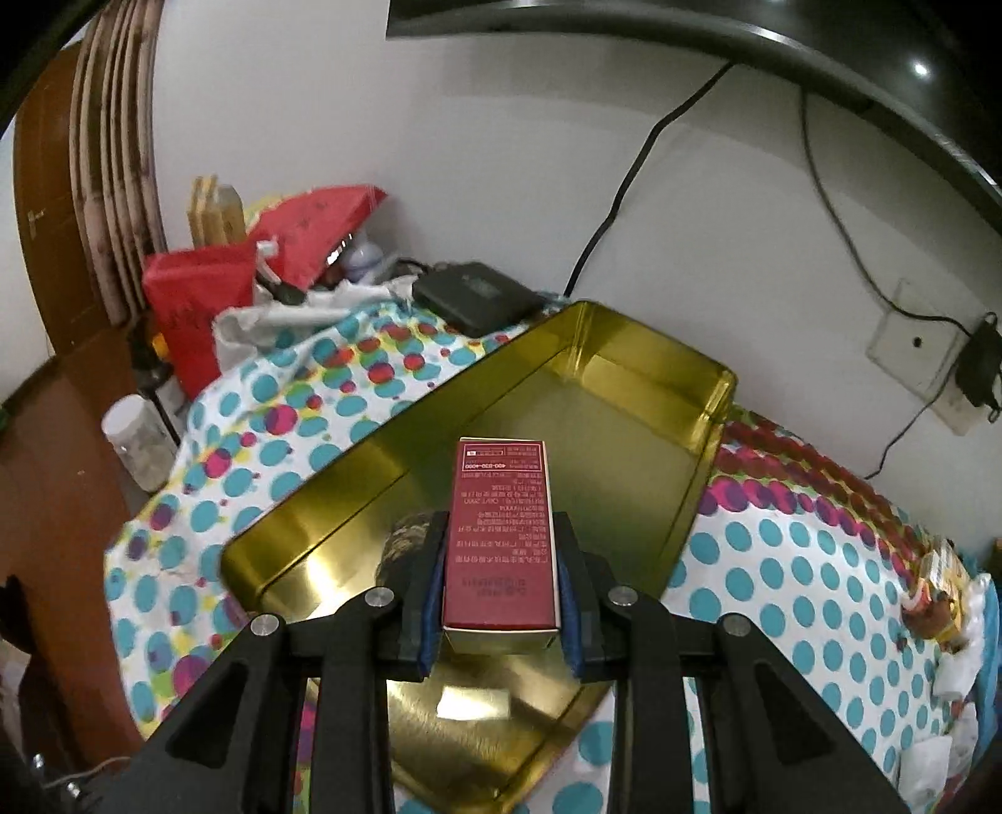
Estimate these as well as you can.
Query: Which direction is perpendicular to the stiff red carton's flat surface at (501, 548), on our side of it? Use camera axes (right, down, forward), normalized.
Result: [-0.05, -0.74, -0.67]
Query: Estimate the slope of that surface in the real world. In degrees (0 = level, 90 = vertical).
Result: 9 degrees.
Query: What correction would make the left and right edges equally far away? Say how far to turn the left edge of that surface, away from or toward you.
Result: Turn it 3 degrees toward me.
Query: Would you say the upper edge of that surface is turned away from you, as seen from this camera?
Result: Yes.
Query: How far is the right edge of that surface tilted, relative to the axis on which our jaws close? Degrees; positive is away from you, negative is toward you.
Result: -3
